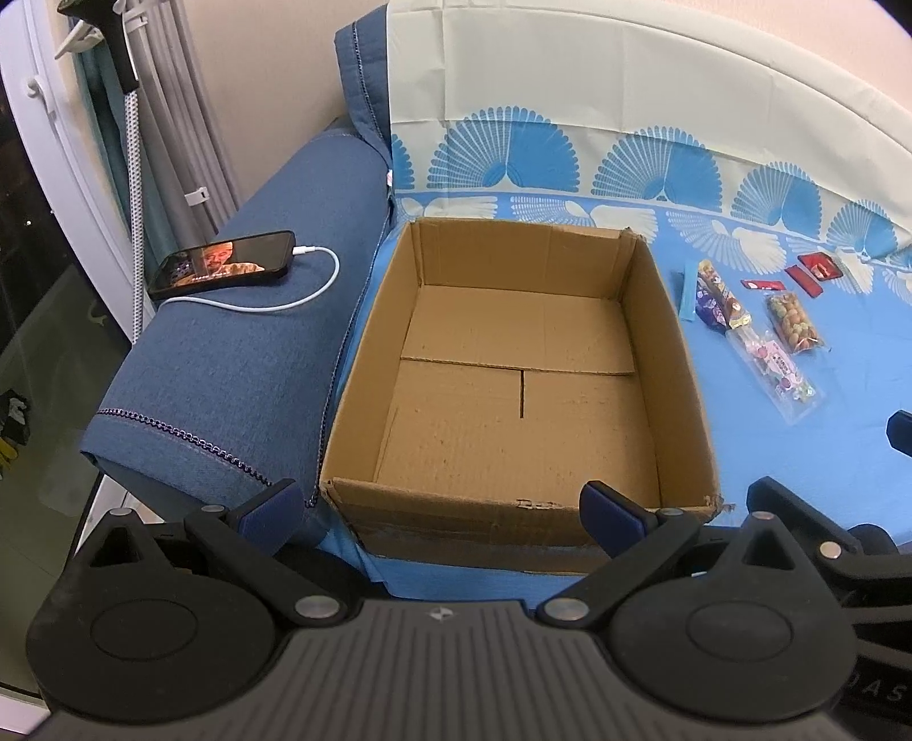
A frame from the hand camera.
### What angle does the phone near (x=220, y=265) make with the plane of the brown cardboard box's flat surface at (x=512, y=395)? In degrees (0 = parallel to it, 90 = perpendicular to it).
4°

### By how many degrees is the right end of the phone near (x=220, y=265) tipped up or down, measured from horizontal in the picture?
up by 12°

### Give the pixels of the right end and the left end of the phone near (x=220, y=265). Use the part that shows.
(x=296, y=251) and (x=146, y=283)

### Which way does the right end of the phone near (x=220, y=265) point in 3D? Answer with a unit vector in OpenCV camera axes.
[0.98, -0.13, 0.16]

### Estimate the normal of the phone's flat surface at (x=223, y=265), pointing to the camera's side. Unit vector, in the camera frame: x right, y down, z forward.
[0.04, -0.64, -0.77]

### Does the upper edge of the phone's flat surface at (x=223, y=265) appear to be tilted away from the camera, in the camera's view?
yes

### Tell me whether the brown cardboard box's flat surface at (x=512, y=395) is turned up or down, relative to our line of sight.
up

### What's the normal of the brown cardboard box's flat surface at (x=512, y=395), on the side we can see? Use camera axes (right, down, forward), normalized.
[-0.04, -0.64, -0.76]

